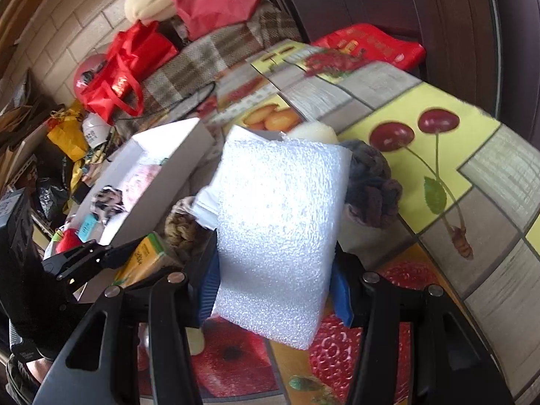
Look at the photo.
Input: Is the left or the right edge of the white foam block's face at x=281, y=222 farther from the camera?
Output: the left edge
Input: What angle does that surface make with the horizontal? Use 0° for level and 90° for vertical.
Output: 43 deg
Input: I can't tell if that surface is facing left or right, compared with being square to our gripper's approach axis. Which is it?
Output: left
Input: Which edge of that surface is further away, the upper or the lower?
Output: the lower edge
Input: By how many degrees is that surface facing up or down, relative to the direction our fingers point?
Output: up by 14 deg
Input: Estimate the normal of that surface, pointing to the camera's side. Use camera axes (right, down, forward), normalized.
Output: (-0.38, 0.13, -0.92)
